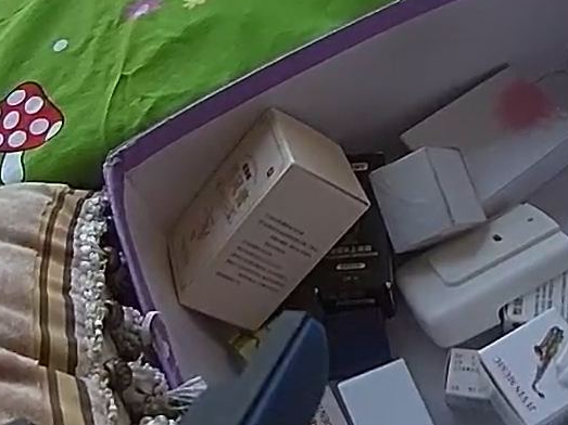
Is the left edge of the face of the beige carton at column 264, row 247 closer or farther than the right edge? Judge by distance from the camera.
Closer.
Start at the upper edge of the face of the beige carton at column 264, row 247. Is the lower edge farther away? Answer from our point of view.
Yep.
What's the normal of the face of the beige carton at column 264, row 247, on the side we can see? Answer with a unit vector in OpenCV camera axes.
x=0.22, y=0.58, z=-0.78
